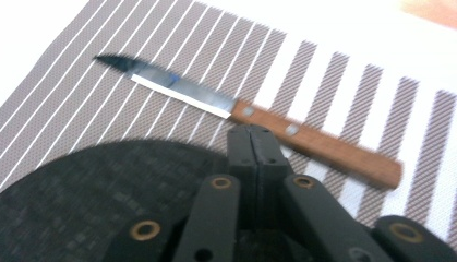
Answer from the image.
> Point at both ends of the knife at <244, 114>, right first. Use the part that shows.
<401, 178> and <96, 53>
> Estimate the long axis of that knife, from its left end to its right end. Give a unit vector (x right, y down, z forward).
x=0.88, y=0.39, z=-0.26
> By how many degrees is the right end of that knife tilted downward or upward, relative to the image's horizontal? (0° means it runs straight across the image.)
downward by 22°
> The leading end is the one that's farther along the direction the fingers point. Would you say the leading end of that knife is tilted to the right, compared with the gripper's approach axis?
no
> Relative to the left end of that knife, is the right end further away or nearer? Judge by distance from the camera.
nearer
